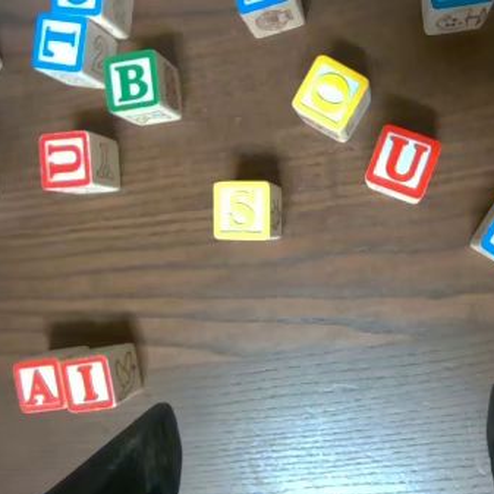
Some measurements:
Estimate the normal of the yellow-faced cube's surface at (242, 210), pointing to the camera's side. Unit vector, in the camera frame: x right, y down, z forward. x=-0.28, y=0.04, z=-0.96
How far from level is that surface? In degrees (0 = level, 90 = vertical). 1 degree.
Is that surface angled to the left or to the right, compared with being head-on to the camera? Left.
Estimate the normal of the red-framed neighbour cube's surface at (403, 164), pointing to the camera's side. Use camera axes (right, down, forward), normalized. x=-0.28, y=0.01, z=-0.96
